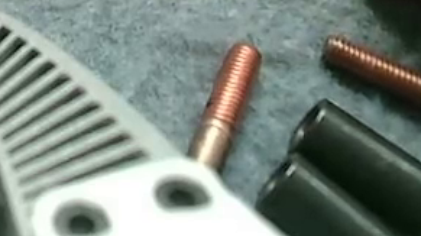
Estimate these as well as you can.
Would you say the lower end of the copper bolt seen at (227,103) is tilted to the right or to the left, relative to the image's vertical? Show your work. Ends: lower (204,163); upper (249,44)
Result: to the left
